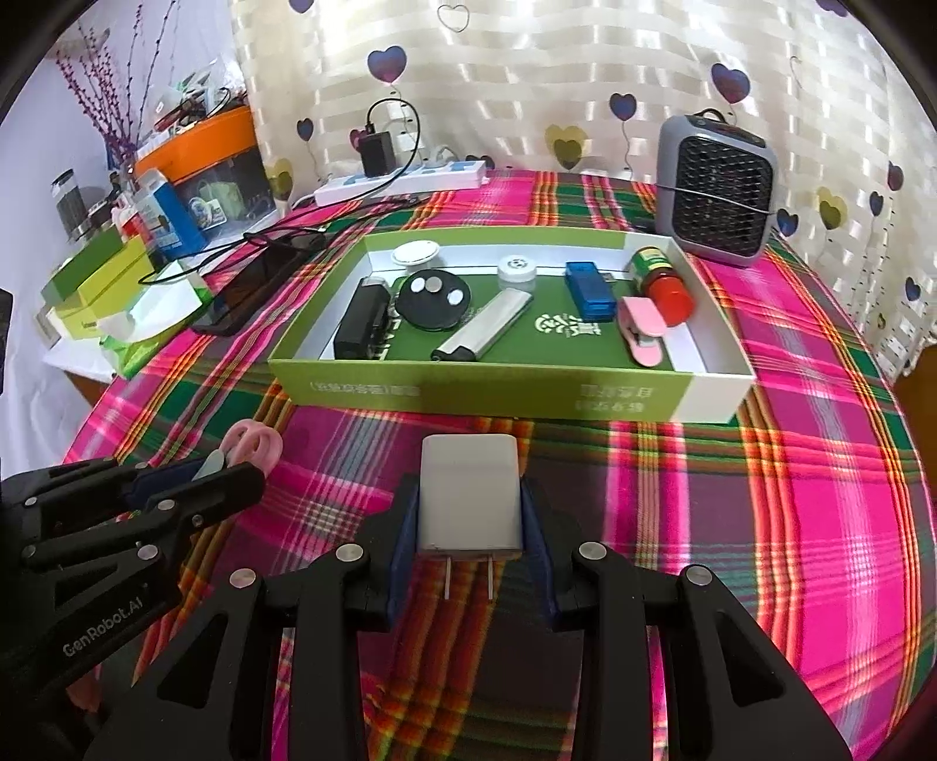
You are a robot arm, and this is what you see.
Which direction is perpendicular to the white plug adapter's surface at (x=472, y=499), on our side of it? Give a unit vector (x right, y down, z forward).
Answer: [-0.03, -0.61, -0.80]
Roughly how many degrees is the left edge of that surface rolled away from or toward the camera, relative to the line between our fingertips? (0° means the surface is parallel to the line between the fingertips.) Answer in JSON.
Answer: {"direction": "away", "degrees": 2}
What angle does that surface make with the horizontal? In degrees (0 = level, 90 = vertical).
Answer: 7°
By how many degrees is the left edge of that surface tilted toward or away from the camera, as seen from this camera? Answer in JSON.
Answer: {"direction": "away", "degrees": 1}
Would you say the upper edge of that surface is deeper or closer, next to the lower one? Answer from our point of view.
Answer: deeper
